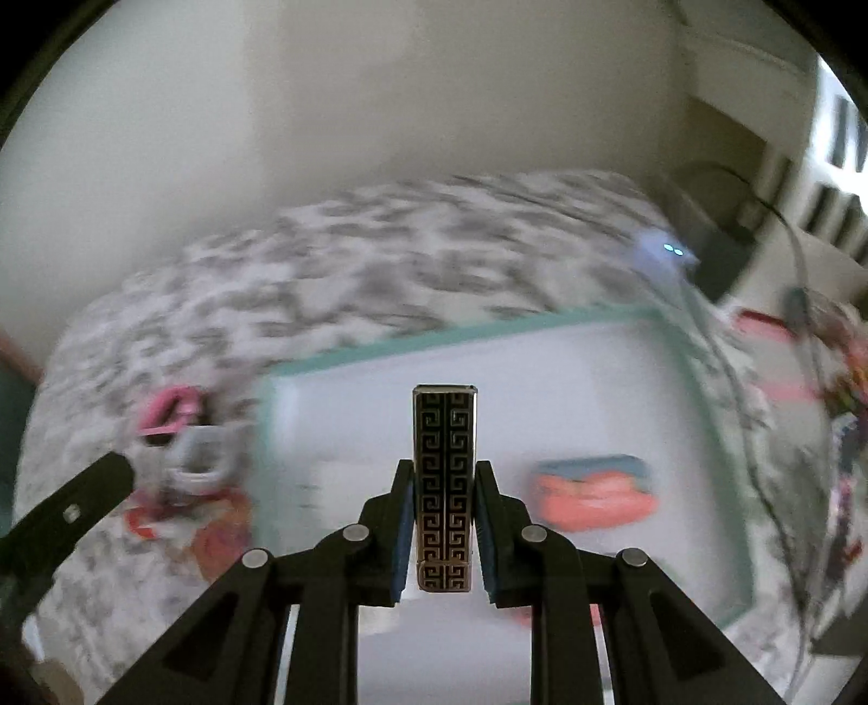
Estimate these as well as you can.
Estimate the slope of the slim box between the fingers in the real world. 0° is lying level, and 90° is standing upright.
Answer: 31 deg
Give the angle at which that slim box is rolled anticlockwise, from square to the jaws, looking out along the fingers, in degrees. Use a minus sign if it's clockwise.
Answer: 0
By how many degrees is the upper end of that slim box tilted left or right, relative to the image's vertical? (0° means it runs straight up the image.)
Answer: 1 deg right
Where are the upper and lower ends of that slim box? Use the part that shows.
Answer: (445,384) and (442,593)
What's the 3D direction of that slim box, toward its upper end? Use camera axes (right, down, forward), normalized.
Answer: (0.01, -1.00, 0.04)
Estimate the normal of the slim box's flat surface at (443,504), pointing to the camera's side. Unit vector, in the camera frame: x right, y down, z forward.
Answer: (-0.06, -0.04, -1.00)
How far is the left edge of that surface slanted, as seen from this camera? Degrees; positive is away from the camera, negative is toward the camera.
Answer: 2
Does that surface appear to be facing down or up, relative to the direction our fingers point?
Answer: Up
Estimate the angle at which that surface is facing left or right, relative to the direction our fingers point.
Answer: 3 deg left
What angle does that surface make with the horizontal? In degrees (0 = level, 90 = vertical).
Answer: 32 deg
